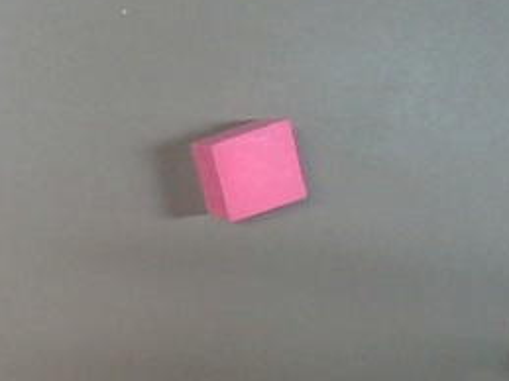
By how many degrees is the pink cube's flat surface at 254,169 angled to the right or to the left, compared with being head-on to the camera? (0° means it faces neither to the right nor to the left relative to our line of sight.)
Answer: 18° to the right
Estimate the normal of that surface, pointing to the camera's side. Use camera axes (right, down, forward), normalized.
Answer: [0.31, 0.07, -0.95]
